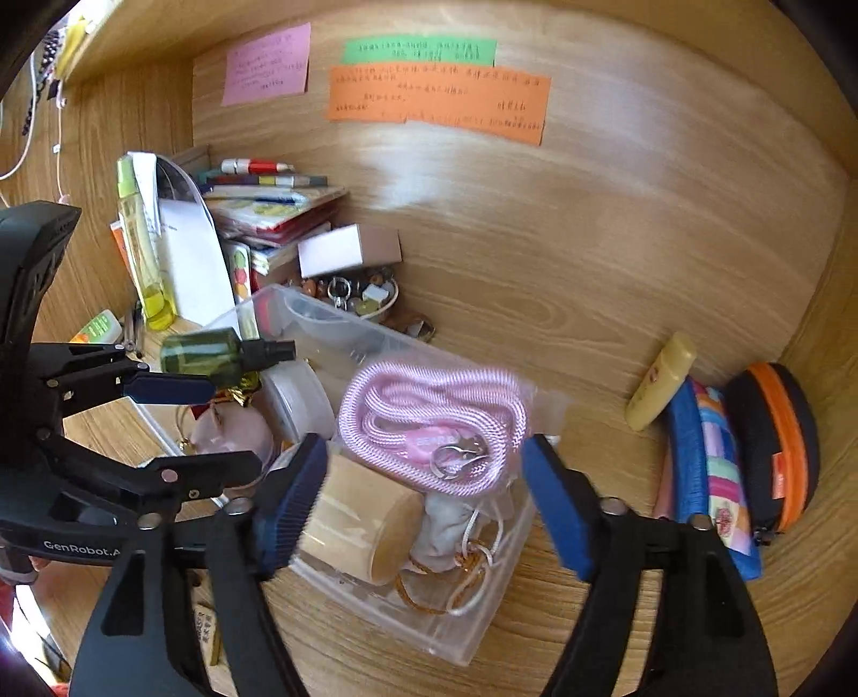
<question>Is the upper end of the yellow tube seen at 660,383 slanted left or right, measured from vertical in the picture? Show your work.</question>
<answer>Ends: upper 687,337; lower 629,427
Result: right</answer>
